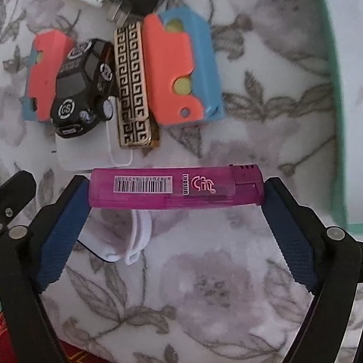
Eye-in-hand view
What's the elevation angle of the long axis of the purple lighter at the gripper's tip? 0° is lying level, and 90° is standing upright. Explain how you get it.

Ends: right (264, 184); left (88, 187)
Axis, left to right (right, down, forward): x=1.00, y=-0.02, z=0.00
Up: x=-0.29, y=0.12, z=-0.95
Result: 17°

